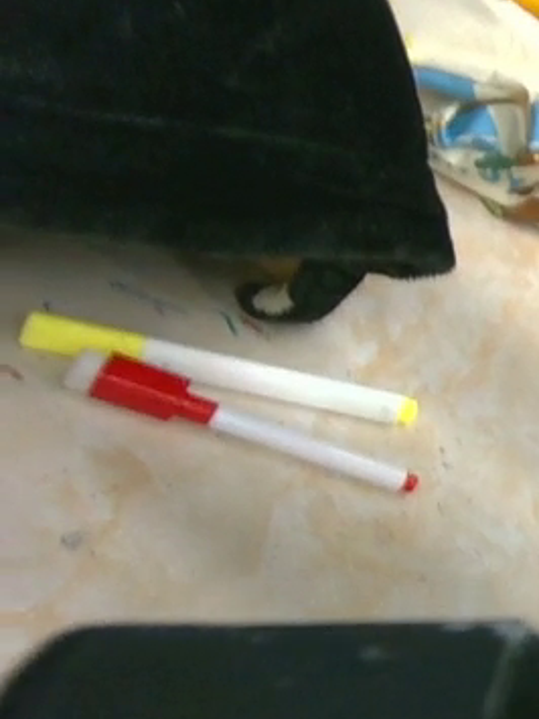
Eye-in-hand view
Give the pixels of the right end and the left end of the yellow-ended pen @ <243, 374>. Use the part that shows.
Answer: <416, 415> and <25, 322>
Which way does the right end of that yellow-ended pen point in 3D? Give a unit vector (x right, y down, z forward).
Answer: x=0.94, y=0.29, z=0.19
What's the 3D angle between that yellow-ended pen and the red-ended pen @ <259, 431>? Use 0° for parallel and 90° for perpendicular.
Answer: 11 degrees
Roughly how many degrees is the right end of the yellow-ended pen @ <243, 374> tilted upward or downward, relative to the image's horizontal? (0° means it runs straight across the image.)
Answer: Down by 13 degrees
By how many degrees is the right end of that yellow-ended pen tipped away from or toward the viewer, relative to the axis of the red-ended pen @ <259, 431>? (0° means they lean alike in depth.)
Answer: Away by 6 degrees
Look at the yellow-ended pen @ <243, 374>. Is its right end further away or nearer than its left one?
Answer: Further away
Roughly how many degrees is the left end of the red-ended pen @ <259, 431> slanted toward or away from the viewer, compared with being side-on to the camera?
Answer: Toward by 6 degrees
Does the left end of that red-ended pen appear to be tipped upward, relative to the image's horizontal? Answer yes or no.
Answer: Yes
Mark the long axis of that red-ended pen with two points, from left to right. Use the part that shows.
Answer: <71, 364> and <416, 487>
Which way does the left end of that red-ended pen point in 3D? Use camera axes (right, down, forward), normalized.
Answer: x=-0.90, y=-0.43, z=-0.08
